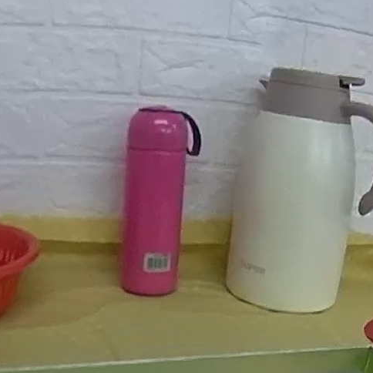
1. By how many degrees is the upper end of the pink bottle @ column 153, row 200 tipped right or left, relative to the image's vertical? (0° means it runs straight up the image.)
right by 4 deg
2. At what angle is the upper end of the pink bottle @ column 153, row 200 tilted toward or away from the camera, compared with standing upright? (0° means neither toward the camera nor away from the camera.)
away by 4 deg
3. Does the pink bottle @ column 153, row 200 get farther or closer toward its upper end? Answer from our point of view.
closer
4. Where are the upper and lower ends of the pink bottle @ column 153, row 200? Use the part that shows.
column 160, row 106 and column 147, row 295
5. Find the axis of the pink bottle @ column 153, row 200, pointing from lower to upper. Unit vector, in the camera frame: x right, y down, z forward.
(0.08, -0.99, -0.13)
